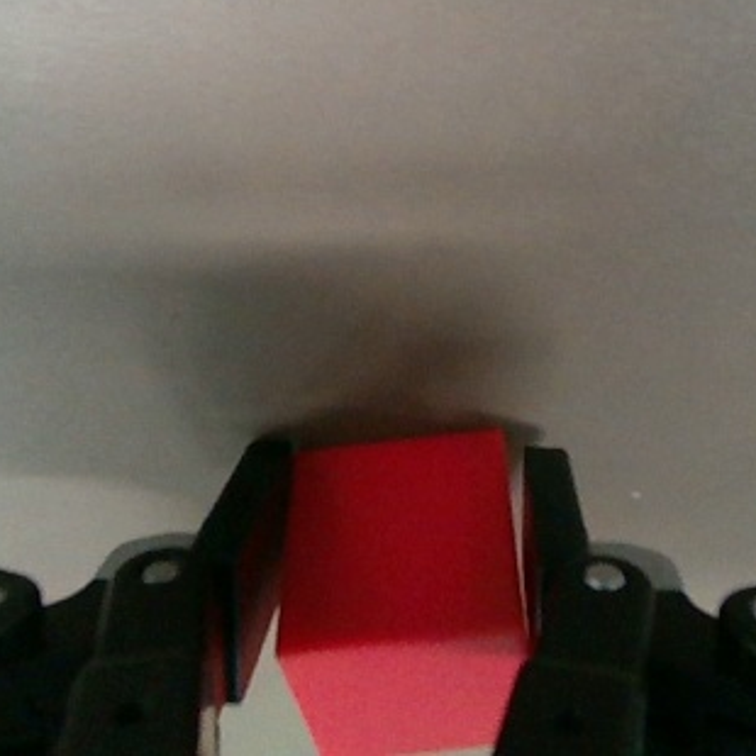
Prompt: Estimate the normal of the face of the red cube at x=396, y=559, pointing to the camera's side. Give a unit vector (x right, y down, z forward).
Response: (-0.15, -0.61, -0.78)

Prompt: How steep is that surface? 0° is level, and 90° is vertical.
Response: 85°

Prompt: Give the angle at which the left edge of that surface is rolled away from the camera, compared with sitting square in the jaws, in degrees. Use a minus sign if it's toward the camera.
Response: 4

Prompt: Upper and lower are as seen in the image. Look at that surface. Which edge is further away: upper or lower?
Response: upper

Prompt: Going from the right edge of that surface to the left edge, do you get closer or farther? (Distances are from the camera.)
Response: farther

